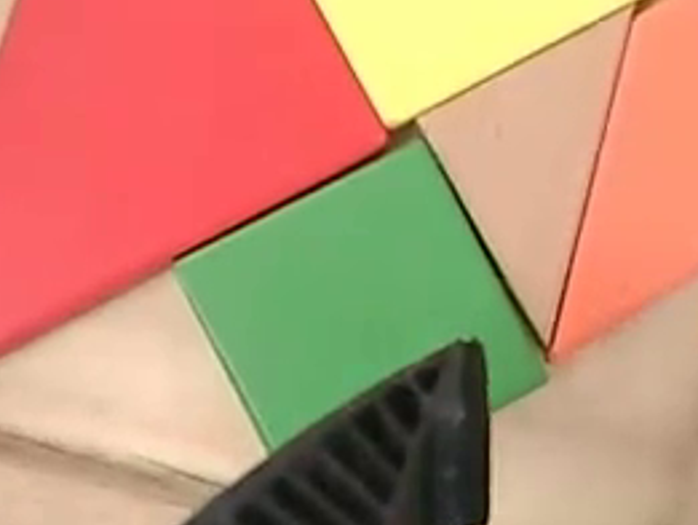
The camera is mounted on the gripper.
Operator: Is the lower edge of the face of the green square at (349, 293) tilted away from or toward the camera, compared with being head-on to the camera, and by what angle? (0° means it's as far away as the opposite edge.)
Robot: 4 degrees toward the camera
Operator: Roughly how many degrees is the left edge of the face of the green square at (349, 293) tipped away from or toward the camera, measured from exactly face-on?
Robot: 2 degrees away from the camera
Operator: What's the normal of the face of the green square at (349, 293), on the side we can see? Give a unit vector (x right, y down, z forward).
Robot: [-0.04, -0.10, -0.99]
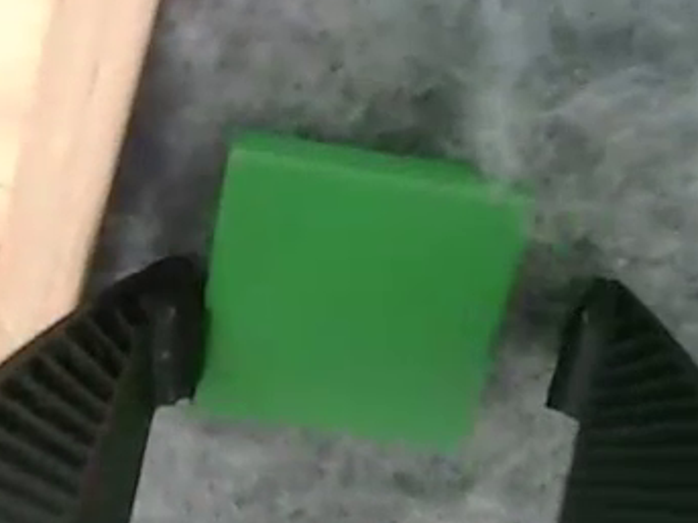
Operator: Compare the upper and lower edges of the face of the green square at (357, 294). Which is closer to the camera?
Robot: The upper edge
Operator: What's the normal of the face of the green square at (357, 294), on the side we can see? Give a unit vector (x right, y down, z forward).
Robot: [0.06, 0.47, -0.88]
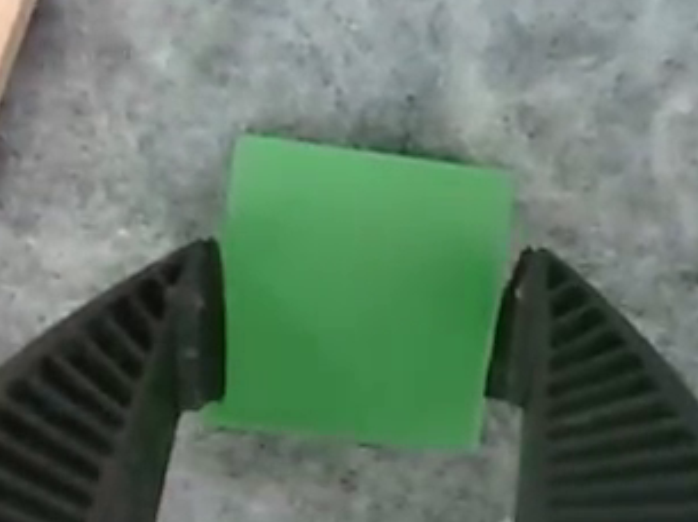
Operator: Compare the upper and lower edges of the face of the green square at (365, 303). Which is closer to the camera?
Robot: The upper edge
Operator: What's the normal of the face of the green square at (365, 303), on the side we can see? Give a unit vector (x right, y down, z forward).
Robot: [0.11, 0.16, -0.98]
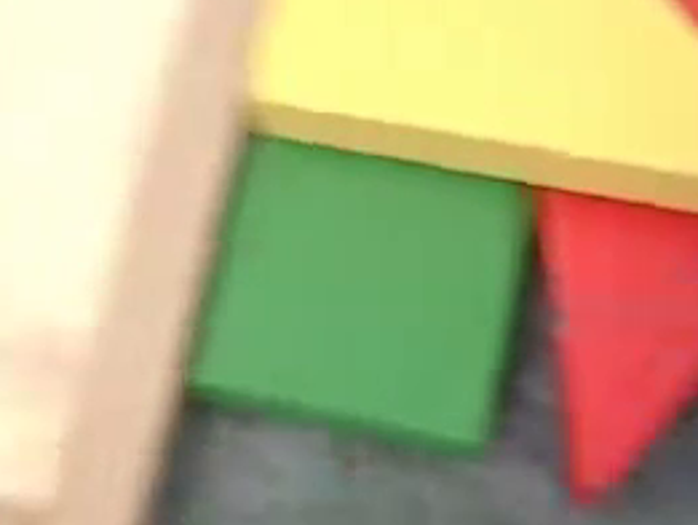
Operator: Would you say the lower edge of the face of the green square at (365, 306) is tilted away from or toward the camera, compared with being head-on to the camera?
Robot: Toward the camera
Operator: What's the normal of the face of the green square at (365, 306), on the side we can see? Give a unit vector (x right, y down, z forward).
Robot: [0.01, -0.46, -0.89]
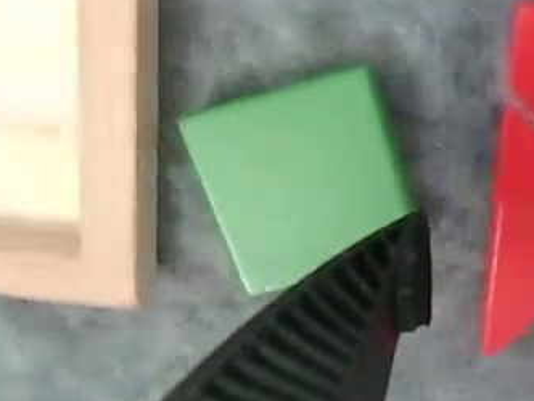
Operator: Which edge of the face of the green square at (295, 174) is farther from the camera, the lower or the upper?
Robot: The lower edge
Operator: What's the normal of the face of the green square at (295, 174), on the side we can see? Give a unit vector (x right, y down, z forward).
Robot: [-0.28, 0.34, -0.90]
